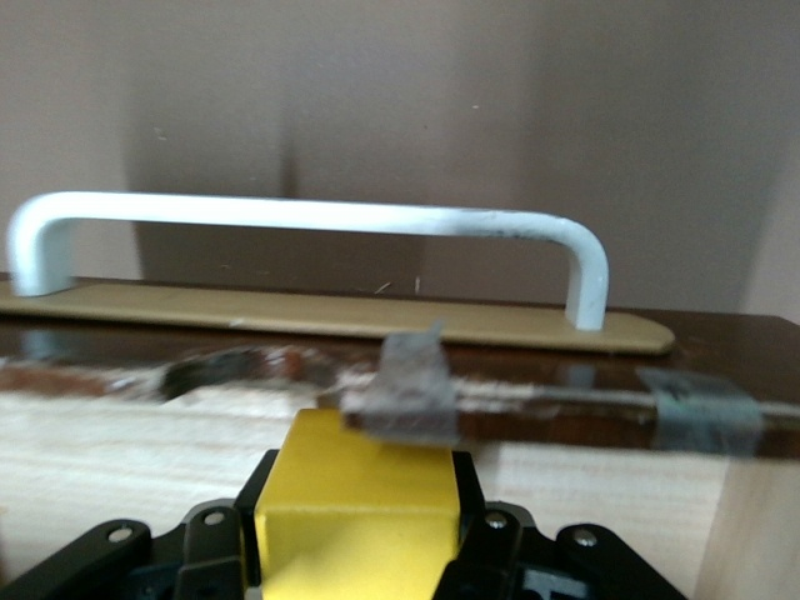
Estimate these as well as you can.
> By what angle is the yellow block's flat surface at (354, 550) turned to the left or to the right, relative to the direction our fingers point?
Right by 2 deg.
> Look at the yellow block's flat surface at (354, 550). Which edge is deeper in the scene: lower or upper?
Lower.
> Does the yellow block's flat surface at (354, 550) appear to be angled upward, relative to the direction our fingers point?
No.
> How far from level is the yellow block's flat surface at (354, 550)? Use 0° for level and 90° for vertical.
7 deg.
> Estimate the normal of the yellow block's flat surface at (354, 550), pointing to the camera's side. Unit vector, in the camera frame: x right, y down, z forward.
x=0.04, y=0.28, z=-0.96
